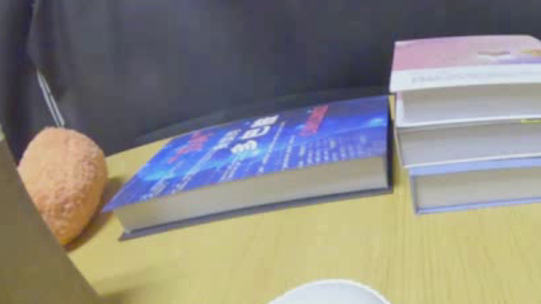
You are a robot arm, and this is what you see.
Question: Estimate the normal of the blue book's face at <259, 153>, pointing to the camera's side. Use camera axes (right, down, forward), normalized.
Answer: x=-0.28, y=-0.89, z=-0.37

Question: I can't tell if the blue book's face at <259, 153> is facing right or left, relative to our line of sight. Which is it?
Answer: left

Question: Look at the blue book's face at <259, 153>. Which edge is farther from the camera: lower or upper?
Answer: upper

